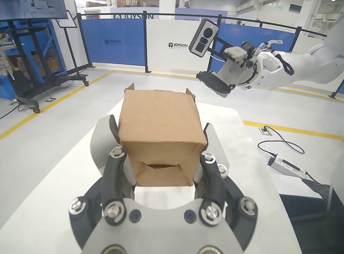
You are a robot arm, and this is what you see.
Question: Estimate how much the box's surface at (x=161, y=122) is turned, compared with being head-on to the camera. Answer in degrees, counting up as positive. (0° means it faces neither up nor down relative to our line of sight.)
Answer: 45

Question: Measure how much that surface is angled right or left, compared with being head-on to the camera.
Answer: 4° right

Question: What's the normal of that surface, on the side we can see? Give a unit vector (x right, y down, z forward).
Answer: (0.11, -0.69, -0.72)

